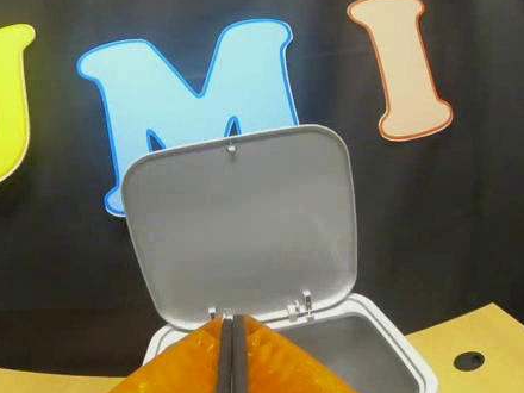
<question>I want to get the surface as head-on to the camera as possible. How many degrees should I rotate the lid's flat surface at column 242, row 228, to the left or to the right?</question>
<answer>turn it left by 6°</answer>
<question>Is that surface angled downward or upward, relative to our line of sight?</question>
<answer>down</answer>
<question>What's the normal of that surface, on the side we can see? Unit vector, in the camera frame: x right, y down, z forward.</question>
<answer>(0.14, 0.34, -0.93)</answer>
